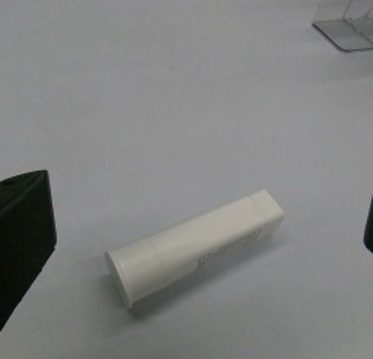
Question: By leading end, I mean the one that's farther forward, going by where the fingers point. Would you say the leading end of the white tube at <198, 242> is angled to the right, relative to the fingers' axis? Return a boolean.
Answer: true

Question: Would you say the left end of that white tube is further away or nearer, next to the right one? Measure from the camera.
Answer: nearer

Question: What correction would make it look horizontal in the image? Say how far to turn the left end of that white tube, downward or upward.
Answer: turn it 25 degrees up

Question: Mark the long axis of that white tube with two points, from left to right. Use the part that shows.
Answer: <114, 281> and <279, 205>

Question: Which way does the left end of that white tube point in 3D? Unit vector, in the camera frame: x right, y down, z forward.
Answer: x=-0.86, y=0.31, z=-0.40

